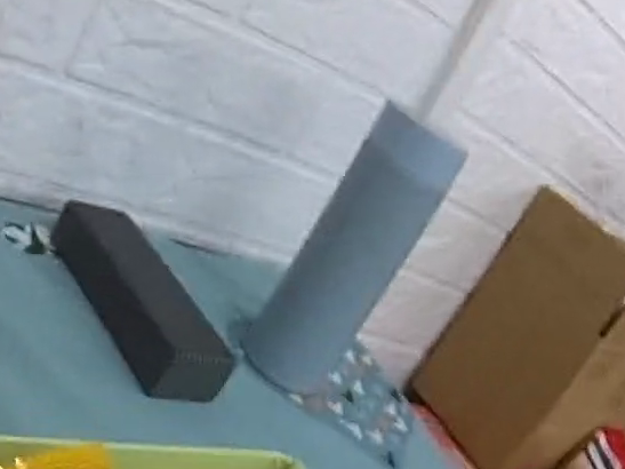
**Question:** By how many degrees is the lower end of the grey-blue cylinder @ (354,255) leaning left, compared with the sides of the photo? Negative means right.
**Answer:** 31

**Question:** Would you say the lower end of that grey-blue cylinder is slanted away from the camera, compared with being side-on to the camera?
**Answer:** Yes.

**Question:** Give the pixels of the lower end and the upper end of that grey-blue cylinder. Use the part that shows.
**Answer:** (273,382) and (428,126)

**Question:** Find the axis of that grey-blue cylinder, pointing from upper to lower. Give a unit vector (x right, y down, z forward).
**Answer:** [-0.50, 0.83, 0.25]

